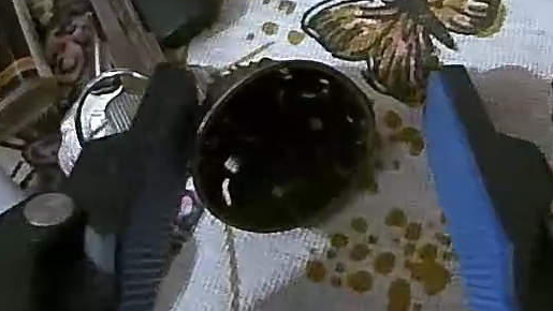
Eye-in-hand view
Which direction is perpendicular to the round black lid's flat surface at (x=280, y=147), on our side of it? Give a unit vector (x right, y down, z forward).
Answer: x=0.15, y=0.36, z=-0.92
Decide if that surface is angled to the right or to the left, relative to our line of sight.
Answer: right
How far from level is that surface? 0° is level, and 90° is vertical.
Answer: 44°
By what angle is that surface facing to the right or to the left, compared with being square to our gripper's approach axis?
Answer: right by 11°
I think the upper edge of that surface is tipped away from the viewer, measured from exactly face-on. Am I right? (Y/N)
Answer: N
